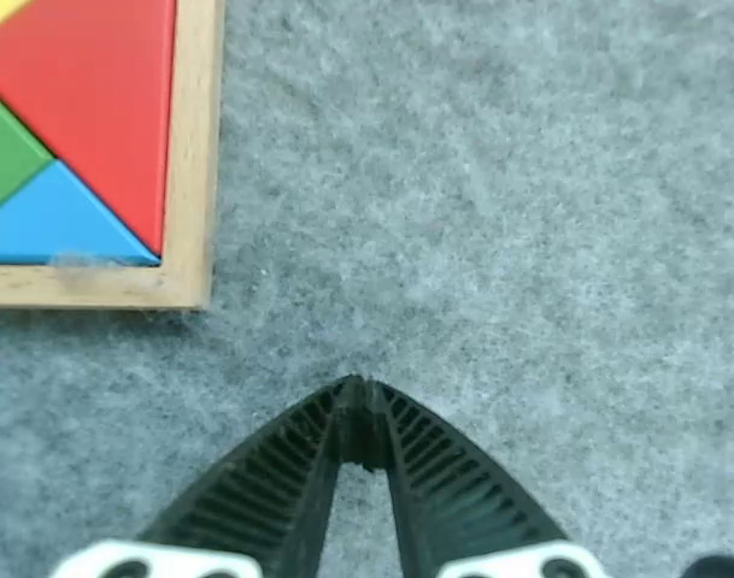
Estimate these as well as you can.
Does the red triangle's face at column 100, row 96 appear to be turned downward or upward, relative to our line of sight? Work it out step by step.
Normal (right, down, forward): (0.05, -0.13, -0.99)
Result: up
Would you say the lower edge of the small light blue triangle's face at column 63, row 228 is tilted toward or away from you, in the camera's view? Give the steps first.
Normal (right, down, forward): (0.03, -0.11, -0.99)
Result: toward
